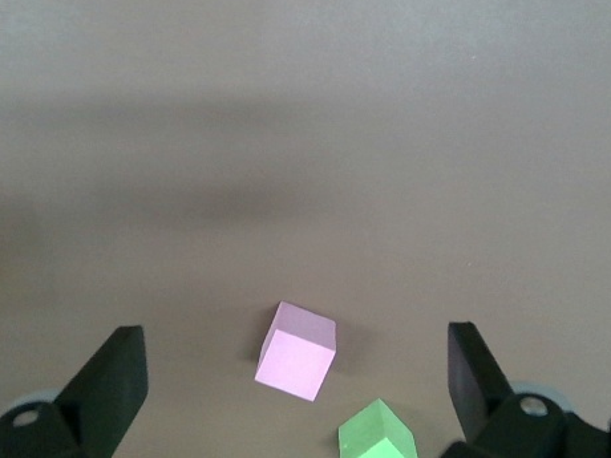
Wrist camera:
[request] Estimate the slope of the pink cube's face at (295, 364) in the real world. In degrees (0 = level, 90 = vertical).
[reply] 2°
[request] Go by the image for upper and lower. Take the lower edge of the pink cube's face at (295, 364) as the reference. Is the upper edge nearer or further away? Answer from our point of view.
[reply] nearer
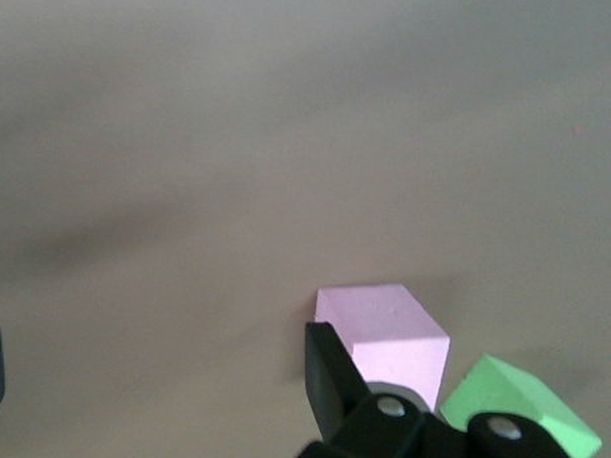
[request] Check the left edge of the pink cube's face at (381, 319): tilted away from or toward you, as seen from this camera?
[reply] toward
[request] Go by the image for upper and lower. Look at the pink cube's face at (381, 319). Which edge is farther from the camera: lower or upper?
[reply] upper
